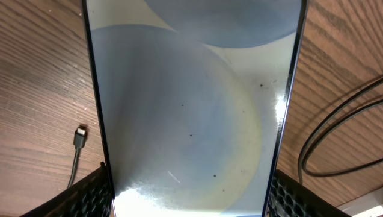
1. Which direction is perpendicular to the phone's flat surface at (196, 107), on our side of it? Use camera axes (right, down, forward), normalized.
(0.00, 0.37, -0.93)
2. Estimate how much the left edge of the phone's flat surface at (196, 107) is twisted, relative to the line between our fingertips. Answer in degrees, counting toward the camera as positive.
0
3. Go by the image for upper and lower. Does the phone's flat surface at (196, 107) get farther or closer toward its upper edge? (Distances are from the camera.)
Closer.
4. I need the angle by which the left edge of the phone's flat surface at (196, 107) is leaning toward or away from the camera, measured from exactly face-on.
Toward by 1°.
